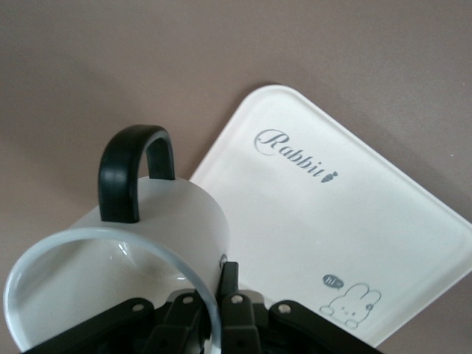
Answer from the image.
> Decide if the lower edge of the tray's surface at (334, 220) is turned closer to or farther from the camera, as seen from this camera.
farther
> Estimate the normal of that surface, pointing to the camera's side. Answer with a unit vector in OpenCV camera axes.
[-0.02, 0.37, -0.93]
